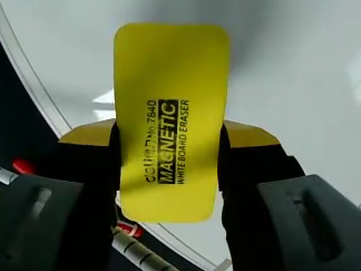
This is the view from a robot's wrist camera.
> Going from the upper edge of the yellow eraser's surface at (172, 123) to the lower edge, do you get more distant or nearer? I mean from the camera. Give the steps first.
Normal (right, down, forward): [0.06, 0.42, -0.90]
Result: More distant
